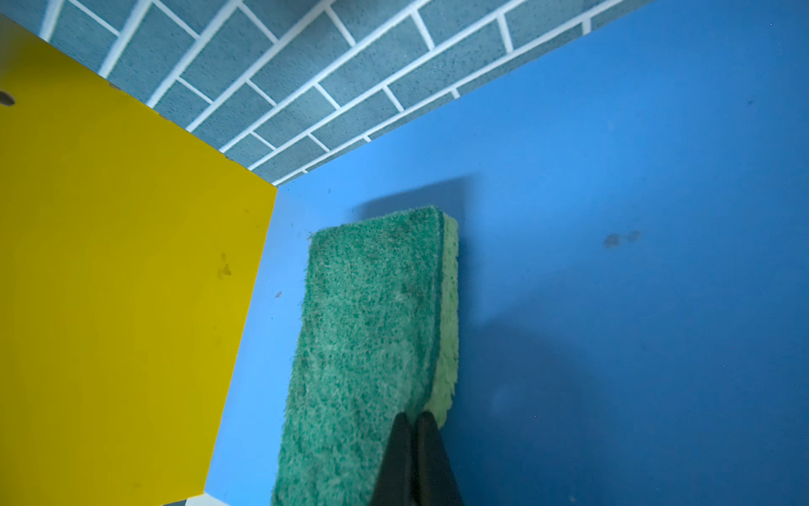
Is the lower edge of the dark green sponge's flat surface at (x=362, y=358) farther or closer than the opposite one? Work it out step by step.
Normal (right, down, forward): x=-0.55, y=-0.37, z=-0.75
Result: closer
